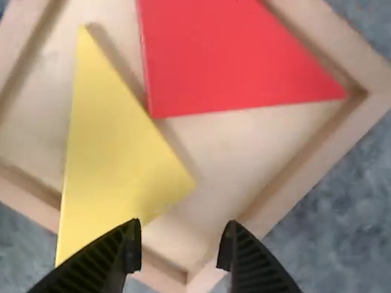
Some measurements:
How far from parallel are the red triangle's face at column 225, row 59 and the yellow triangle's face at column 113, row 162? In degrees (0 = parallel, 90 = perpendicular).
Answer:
2°
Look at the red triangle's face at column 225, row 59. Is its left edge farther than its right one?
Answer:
No
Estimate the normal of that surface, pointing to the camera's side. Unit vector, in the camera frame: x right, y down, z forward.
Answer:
x=0.11, y=0.27, z=-0.96
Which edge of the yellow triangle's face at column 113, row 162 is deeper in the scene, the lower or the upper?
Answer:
Lower
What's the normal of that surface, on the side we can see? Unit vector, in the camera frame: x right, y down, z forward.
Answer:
x=0.14, y=0.28, z=-0.95
